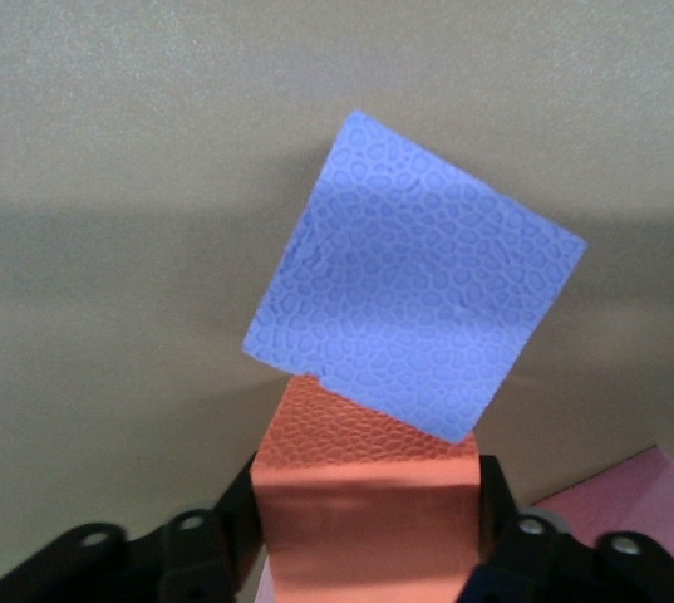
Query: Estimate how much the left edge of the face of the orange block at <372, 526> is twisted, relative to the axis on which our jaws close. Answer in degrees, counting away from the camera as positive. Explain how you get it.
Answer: Normal (right, down, forward): [-0.07, 0.28, -0.96]
Line between the fingertips: [0.99, -0.02, -0.14]
Result: -3
